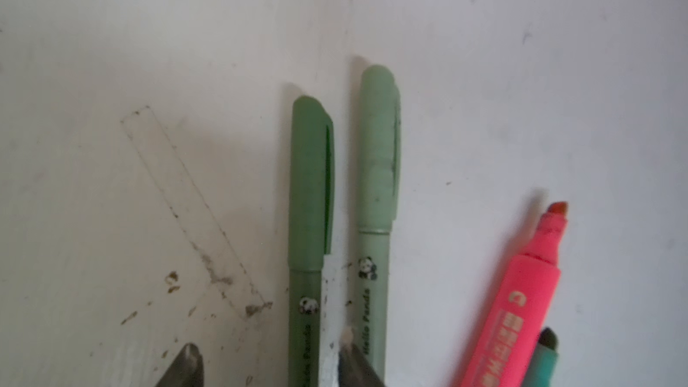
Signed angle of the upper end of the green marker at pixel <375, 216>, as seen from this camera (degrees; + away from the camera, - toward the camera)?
1

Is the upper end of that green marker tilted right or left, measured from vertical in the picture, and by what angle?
right by 3°

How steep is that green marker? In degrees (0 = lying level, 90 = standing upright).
1°

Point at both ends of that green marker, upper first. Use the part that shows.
<383, 64> and <367, 375>

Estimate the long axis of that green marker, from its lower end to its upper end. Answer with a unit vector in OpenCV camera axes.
(0.05, -1.00, 0.07)

